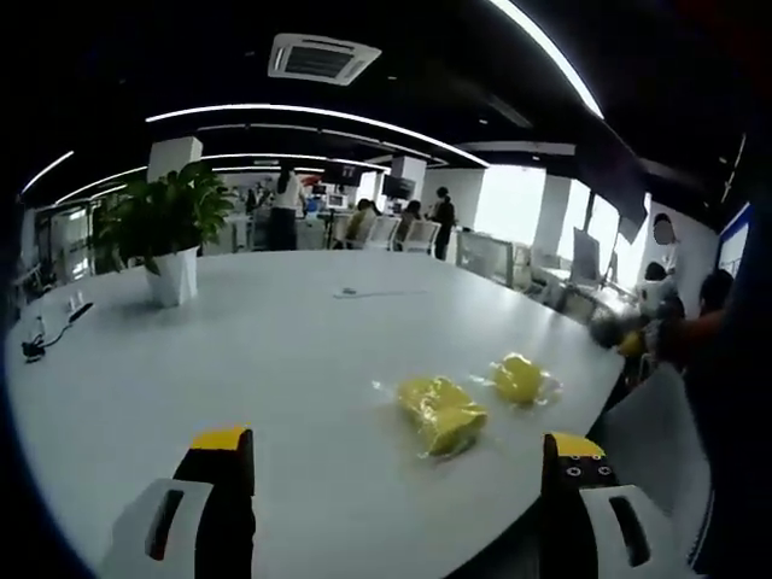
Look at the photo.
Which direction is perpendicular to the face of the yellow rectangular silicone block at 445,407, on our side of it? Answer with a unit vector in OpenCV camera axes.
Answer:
x=0.12, y=-0.91, z=-0.40
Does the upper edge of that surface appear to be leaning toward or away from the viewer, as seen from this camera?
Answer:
Away from the viewer.
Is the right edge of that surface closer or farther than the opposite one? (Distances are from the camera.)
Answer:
Farther.
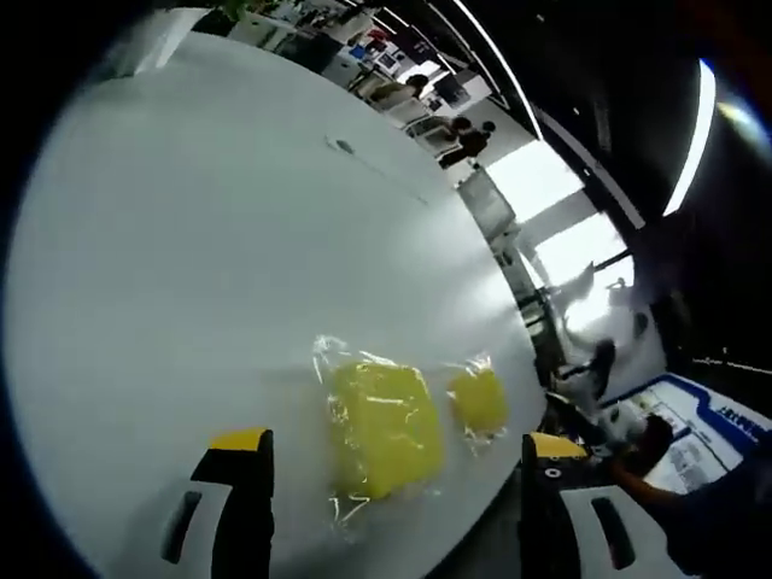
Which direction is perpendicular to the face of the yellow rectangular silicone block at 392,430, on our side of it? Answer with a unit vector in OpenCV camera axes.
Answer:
x=0.65, y=-0.47, z=-0.60
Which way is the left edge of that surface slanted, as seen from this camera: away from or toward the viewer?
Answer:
Toward the viewer.
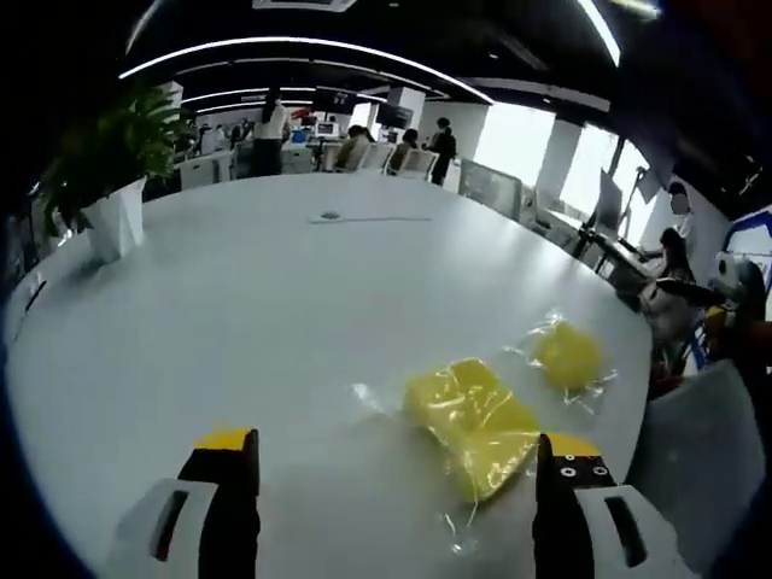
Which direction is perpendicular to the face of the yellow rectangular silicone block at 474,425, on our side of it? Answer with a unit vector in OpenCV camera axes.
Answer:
x=0.13, y=-0.79, z=-0.60
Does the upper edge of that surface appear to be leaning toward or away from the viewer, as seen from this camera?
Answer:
Away from the viewer.
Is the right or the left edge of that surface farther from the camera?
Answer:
The right edge.
